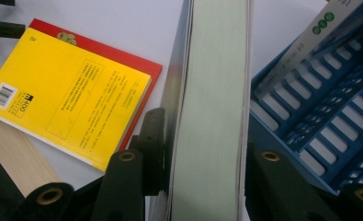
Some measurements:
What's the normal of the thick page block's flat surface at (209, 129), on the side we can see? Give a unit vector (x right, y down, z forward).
[-0.04, -0.16, -0.99]
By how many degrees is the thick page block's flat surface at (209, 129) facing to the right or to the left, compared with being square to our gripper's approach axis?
7° to the left
